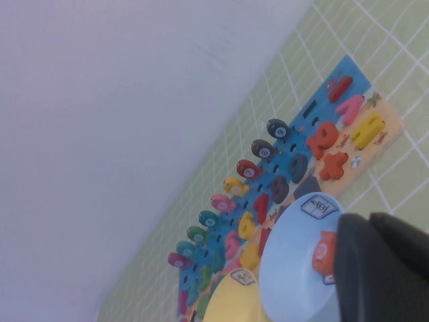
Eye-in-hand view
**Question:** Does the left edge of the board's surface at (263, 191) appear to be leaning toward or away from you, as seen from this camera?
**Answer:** away

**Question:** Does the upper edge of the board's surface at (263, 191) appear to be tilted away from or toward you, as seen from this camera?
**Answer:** away

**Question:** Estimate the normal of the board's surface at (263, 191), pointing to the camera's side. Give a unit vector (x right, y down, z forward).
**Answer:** [-0.88, -0.37, -0.31]

